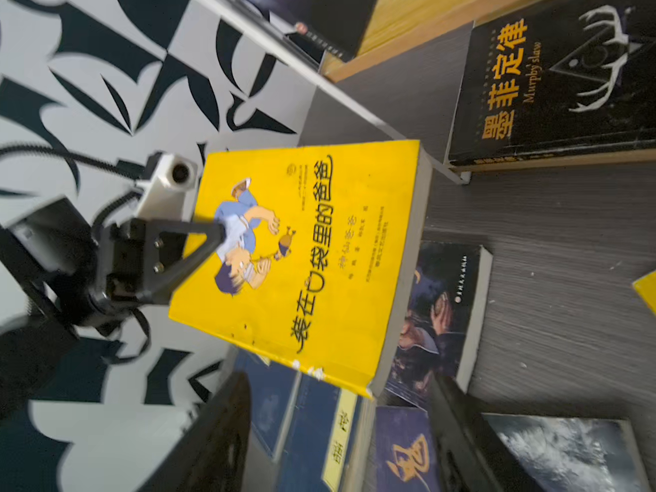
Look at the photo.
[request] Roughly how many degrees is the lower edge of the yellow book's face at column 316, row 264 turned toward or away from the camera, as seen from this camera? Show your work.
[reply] Normal (right, down, forward): (-0.56, -0.28, -0.78)
Result: 18° toward the camera.
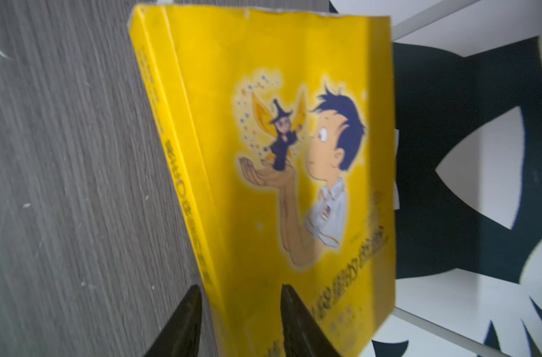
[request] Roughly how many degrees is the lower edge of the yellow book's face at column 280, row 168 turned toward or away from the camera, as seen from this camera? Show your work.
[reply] Normal (right, down, forward): (0.62, 0.08, -0.78)
Result: 3° away from the camera.
